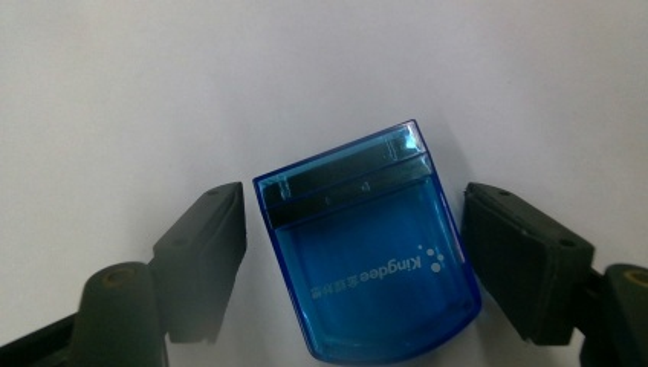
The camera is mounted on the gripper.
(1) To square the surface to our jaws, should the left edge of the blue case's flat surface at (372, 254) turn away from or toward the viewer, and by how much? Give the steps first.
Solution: Normal (right, down, forward): [-0.12, -0.02, -0.99]
Line between the fingertips: [1.00, 0.01, 0.01]
Result: Turn it 7° toward the viewer
